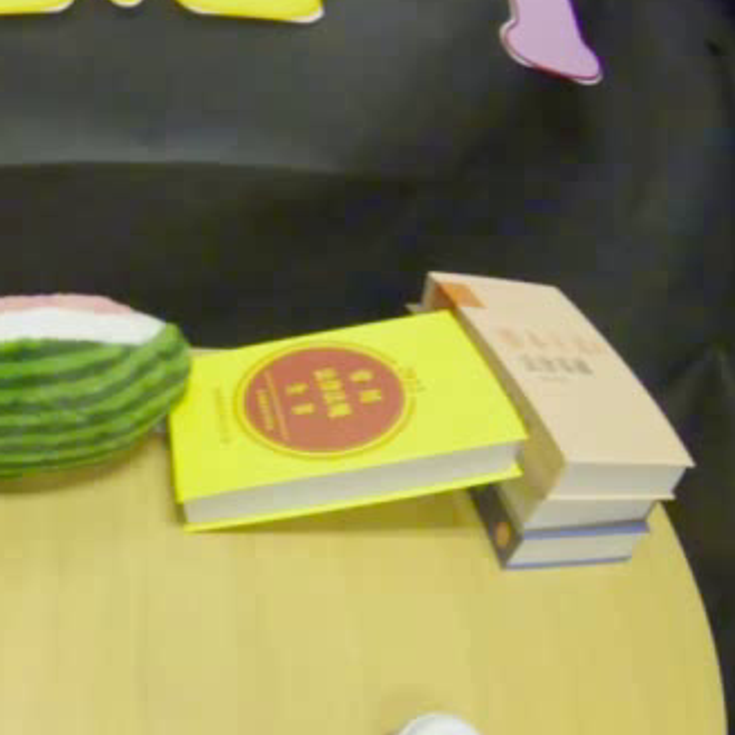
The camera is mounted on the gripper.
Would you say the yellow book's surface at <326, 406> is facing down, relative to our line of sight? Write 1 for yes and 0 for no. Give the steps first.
Normal (right, down, forward): x=-0.05, y=-0.76, z=-0.64
Result: 0

